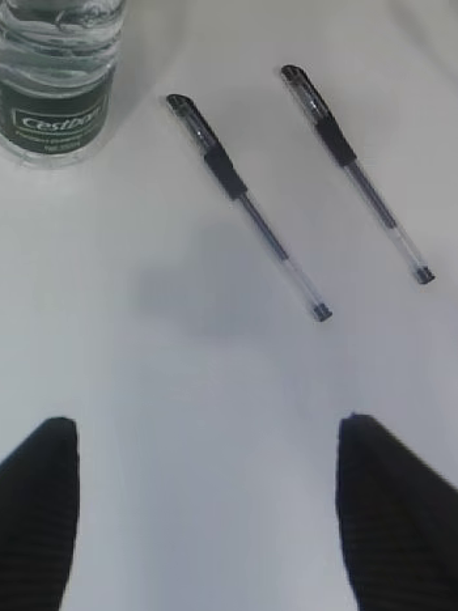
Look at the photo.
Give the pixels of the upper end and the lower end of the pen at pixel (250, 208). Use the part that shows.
(173, 93) and (326, 319)
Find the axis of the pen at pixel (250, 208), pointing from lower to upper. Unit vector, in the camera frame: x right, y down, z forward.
x=-0.56, y=-0.83, z=-0.01
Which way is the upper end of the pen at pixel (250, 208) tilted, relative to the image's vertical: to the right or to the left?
to the left
